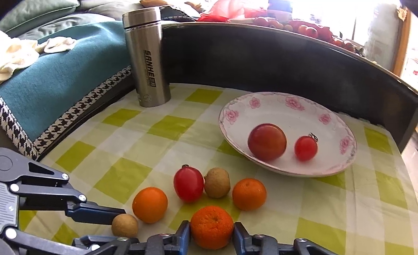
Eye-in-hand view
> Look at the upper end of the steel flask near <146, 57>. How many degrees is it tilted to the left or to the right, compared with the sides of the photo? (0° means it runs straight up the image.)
8° left
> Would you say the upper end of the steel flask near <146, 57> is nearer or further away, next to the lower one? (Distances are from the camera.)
Nearer
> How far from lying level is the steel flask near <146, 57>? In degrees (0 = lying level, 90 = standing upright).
87°
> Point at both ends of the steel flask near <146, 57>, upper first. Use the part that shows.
<141, 9> and <154, 106>
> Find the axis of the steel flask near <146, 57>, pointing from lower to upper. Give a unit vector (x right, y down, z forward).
x=-0.02, y=-0.86, z=-0.52
